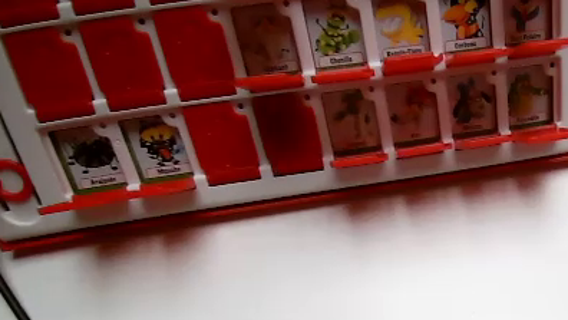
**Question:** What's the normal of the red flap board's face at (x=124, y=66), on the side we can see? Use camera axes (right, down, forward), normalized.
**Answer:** [-0.08, 0.16, -0.98]

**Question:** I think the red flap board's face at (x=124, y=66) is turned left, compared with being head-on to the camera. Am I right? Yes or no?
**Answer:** Yes

